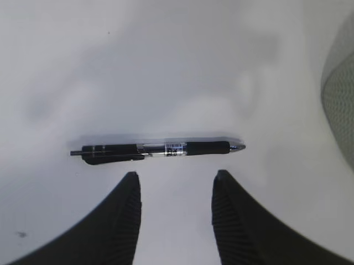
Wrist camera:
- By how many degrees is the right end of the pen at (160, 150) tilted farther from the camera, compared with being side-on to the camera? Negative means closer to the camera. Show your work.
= Ends: right (245, 146); left (70, 155)
Axis, left to right (right, down, forward): x=0.98, y=-0.04, z=0.19
Result: 8
